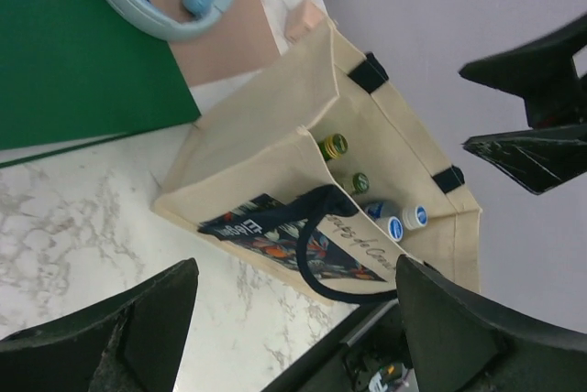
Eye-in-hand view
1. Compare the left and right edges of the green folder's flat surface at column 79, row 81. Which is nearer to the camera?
left
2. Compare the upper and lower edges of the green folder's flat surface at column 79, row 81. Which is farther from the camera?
upper
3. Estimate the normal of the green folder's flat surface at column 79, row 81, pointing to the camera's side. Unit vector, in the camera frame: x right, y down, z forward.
[0.78, -0.26, -0.56]
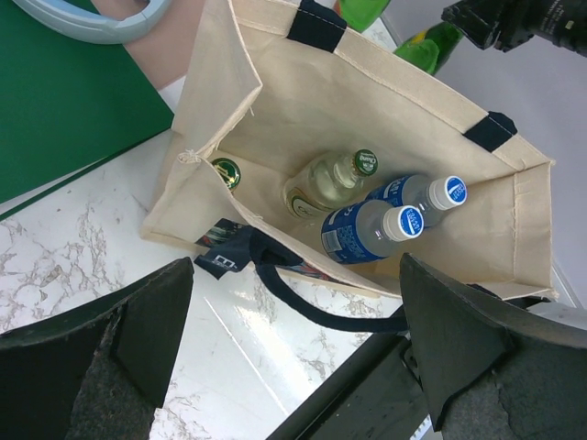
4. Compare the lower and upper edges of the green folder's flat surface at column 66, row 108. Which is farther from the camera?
upper
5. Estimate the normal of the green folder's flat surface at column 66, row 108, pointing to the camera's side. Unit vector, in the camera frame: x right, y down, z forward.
[0.55, -0.25, -0.80]
